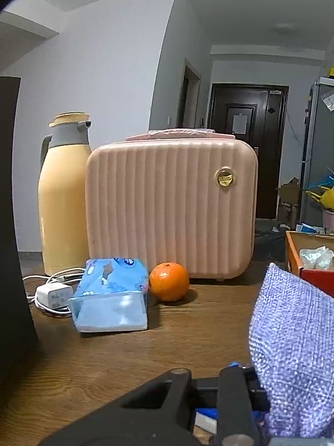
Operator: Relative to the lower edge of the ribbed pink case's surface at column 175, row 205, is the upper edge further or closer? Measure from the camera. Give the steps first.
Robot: Normal (right, down, forward): (-0.27, 0.20, -0.94)
Result: Closer.
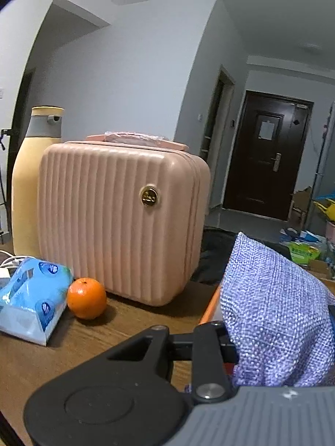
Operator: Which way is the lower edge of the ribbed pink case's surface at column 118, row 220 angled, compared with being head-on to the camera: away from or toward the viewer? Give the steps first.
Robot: Normal (right, down, forward): (-0.40, 0.21, -0.89)
Result: Away.
